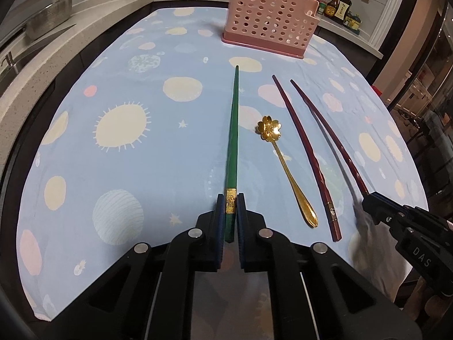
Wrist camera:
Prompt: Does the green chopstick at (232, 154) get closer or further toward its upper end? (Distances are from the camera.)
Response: further

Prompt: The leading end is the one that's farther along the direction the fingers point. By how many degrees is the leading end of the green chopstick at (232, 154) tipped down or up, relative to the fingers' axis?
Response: up by 39°

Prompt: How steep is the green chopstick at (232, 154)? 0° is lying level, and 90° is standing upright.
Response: 3°

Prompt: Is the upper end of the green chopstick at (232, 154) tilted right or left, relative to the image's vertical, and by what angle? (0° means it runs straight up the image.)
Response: right by 3°

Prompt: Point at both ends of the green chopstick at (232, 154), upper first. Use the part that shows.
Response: (236, 65) and (228, 242)

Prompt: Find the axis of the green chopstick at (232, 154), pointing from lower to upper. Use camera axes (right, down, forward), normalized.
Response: [0.06, -0.86, 0.50]

